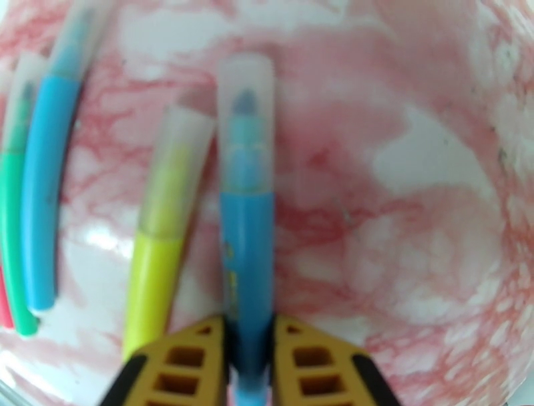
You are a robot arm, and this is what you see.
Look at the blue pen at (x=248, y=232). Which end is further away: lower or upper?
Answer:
lower
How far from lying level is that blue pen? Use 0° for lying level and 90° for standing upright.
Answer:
4 deg
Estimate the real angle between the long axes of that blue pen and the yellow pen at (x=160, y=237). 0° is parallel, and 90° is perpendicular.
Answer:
16 deg
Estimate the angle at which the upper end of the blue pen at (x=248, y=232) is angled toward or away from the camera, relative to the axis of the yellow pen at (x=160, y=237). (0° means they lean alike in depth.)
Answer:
3 deg toward
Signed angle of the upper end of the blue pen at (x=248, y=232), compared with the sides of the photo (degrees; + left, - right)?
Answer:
0
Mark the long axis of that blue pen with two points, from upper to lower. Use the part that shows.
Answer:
(x=249, y=53) and (x=247, y=405)
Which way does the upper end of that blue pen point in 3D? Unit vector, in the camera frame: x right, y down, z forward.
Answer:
x=0.02, y=-0.99, z=-0.16
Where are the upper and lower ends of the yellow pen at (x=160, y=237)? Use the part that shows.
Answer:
(x=193, y=110) and (x=141, y=362)
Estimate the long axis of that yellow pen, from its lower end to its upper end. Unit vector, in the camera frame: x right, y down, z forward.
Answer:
x=0.28, y=-0.95, z=-0.10
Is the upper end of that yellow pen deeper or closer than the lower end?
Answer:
closer
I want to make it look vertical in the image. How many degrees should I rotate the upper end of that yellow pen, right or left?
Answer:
turn it 12 deg left
